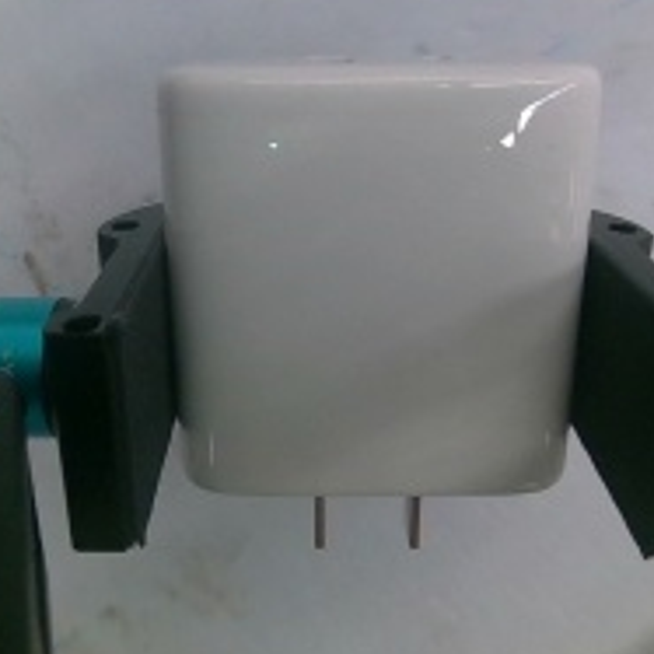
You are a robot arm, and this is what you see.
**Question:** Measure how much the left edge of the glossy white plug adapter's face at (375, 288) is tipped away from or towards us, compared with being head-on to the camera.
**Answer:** 5° towards

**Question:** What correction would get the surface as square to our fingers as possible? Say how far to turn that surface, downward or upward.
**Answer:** turn it 3° down

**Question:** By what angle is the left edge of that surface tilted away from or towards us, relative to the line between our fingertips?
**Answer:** 1° away

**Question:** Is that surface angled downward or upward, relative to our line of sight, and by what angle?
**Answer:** 17° down

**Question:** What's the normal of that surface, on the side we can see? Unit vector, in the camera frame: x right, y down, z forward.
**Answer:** [0.02, 0.34, -0.94]

